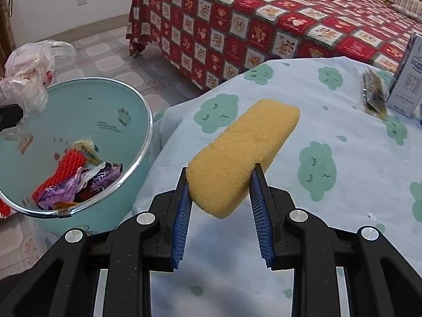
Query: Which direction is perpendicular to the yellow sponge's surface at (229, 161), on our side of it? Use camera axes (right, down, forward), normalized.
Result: [-0.03, -0.63, -0.77]
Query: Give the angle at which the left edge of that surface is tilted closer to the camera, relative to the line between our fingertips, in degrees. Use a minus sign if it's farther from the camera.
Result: -1
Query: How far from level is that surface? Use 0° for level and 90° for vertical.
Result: 7°
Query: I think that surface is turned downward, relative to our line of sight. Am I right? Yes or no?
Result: no
